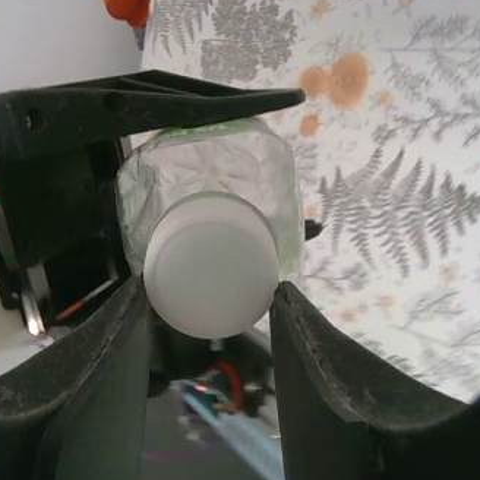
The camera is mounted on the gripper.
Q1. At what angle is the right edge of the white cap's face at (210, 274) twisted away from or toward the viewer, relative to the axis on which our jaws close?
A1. Away by 2 deg.

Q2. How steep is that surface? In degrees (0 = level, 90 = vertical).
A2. 56 deg.

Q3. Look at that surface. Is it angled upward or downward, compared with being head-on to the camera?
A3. Down.

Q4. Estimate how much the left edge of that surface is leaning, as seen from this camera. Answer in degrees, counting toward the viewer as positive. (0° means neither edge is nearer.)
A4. 1

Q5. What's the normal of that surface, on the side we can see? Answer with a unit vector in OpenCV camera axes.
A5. (0.06, 0.31, -0.95)

